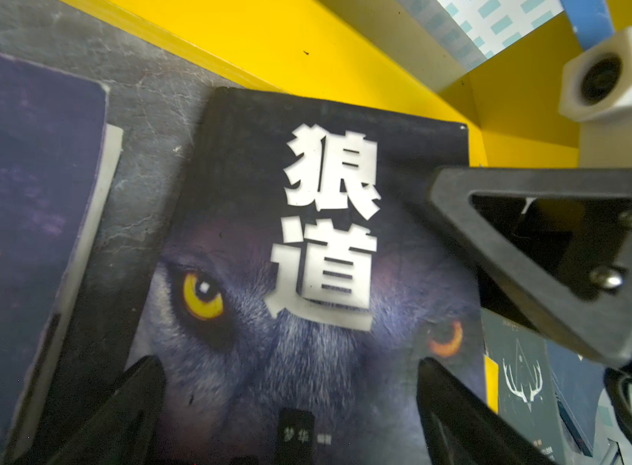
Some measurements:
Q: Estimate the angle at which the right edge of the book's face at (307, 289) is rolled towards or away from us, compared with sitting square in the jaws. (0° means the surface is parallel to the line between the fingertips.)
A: 5 degrees away
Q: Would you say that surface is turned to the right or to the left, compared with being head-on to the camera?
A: right
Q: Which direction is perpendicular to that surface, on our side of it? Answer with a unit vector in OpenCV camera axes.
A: x=0.20, y=-0.30, z=-0.93
